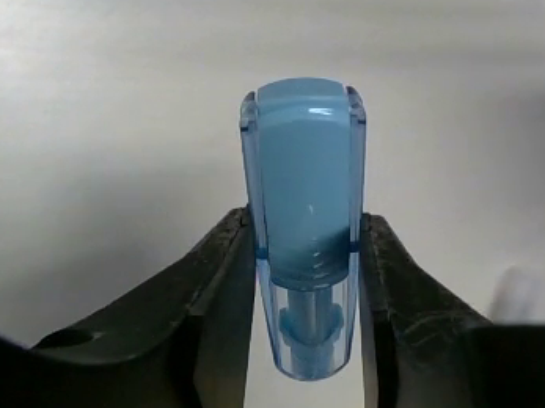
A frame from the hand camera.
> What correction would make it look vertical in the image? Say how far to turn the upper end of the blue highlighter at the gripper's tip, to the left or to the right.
Turn it to the right by 3 deg.
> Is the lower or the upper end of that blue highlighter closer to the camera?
The upper end.
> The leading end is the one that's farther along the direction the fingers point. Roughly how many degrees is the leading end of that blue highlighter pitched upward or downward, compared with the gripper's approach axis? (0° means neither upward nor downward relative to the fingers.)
Upward by 70 deg.
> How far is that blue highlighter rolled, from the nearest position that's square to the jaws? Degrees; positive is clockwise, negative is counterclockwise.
-1
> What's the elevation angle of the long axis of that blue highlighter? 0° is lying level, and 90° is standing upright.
22 deg.
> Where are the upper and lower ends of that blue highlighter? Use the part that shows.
(x=300, y=78) and (x=313, y=380)
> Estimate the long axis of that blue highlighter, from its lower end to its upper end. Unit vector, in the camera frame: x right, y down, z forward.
x=-0.07, y=-0.82, z=-0.56
